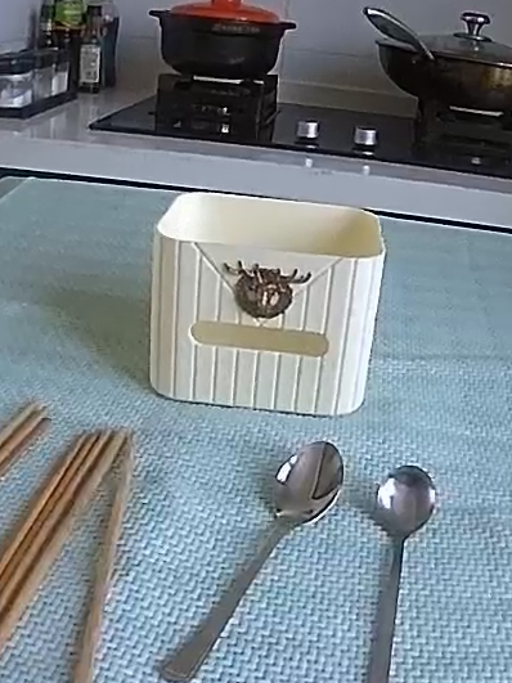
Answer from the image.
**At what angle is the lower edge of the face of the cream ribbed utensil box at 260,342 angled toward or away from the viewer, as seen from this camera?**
26° away from the viewer.

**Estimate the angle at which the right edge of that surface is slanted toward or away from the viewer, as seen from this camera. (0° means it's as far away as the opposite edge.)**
5° toward the viewer.

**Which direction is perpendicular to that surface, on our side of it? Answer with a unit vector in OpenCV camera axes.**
[-0.09, 0.44, -0.89]

